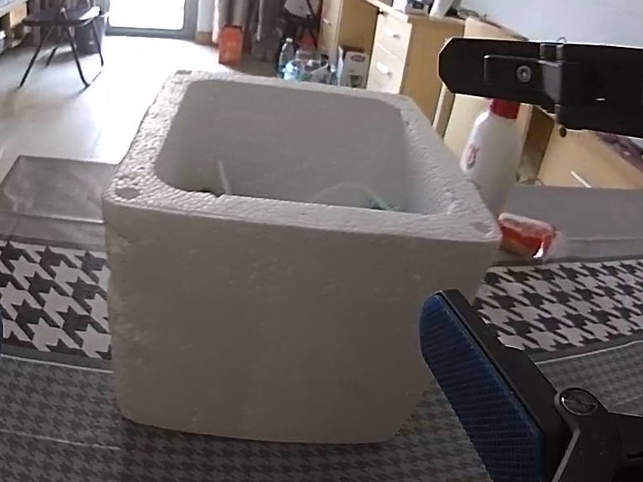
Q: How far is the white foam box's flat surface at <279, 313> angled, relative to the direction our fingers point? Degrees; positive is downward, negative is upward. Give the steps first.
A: Normal (right, down, forward): (0.09, 0.60, -0.80)
Fingers: (-0.21, -0.44, 0.87)
Result: 11
